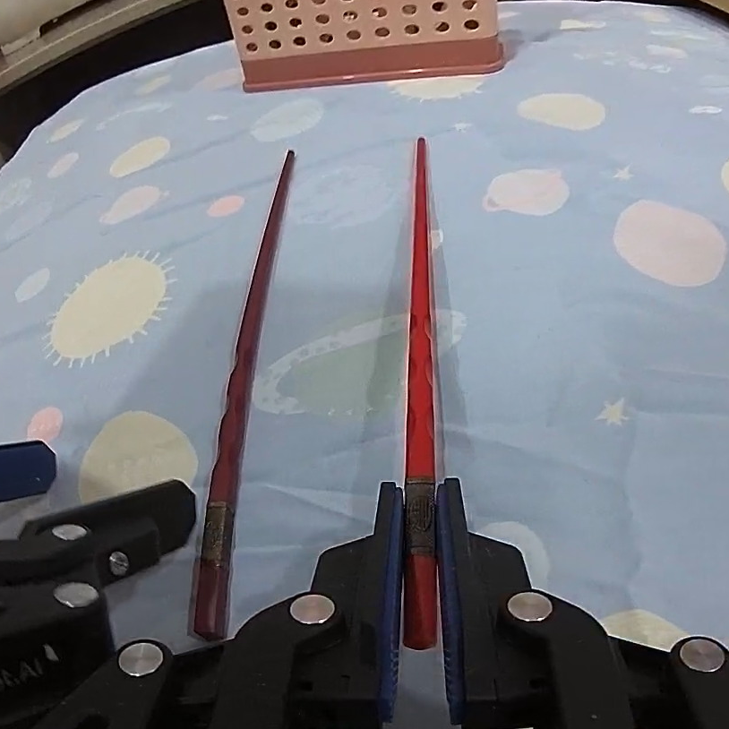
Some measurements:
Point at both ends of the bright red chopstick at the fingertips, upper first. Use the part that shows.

(421, 138) and (422, 648)

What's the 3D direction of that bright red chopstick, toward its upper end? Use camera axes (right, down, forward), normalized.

x=0.07, y=-0.69, z=0.72

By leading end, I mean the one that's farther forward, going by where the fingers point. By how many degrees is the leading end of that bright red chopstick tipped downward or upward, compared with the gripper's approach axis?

Upward by 29°

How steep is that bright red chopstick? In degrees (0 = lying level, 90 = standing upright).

8°

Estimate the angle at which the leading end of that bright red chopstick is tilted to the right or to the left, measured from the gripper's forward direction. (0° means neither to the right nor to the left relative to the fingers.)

0°

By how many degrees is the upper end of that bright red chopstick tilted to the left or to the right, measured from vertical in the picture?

0°

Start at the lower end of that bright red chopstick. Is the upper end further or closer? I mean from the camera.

Further

